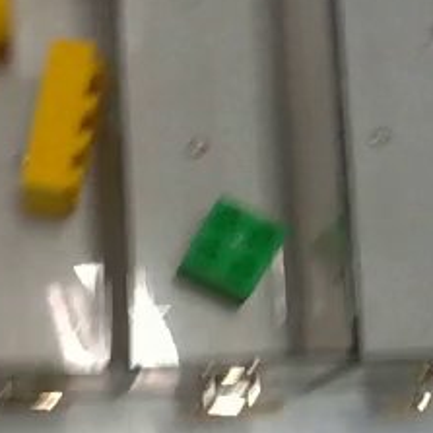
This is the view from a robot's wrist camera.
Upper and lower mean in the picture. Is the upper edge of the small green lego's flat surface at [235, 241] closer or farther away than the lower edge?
Farther away.
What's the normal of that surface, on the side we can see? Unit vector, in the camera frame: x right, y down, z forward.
x=0.12, y=-0.34, z=-0.93
